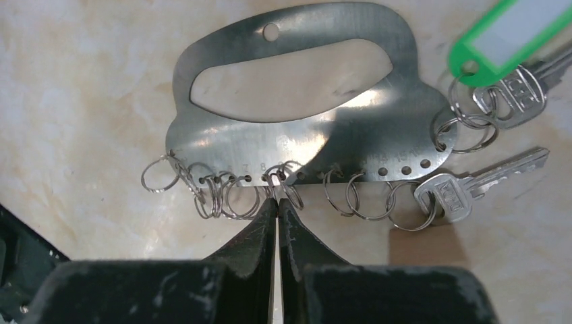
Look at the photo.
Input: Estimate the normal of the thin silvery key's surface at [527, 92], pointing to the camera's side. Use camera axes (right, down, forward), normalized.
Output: (-0.30, 0.28, -0.91)
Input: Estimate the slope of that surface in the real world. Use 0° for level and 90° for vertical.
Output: 0°.
